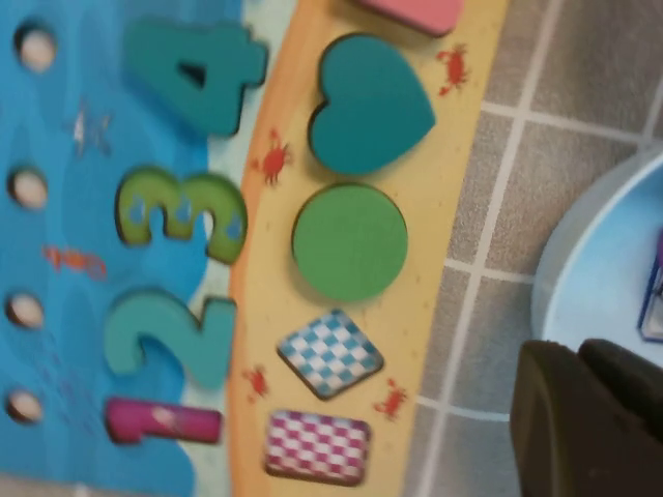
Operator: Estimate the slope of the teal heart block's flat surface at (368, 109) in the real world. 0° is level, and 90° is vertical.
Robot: 3°
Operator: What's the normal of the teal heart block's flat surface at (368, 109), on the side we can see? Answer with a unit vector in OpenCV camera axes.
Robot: (-0.04, 0.24, -0.97)
